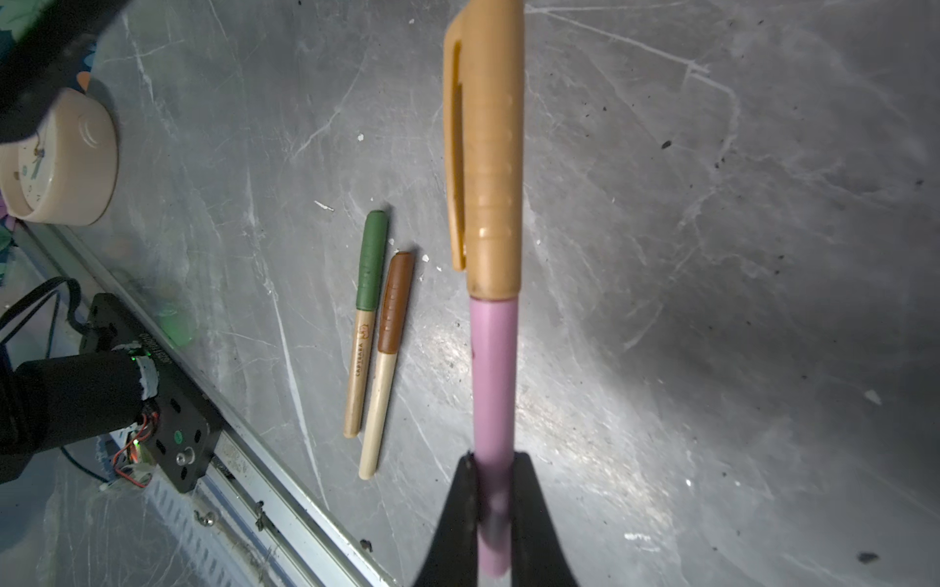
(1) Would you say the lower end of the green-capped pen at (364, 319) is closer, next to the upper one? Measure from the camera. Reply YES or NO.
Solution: NO
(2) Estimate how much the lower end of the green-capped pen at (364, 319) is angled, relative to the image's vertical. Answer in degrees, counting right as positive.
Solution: -7
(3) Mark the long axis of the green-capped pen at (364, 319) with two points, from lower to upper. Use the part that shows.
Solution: (351, 438) and (378, 210)
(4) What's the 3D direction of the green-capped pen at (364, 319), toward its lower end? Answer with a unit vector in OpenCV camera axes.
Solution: x=-0.15, y=0.98, z=0.13
